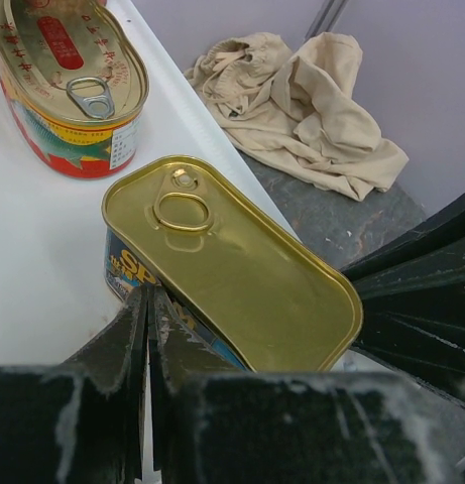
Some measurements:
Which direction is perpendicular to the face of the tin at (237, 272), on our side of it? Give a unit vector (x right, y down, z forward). x=0.26, y=-0.56, z=-0.79
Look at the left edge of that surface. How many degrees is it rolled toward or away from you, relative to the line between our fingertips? 6° toward me.
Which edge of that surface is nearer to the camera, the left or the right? The left edge.
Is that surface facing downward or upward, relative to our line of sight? Upward.
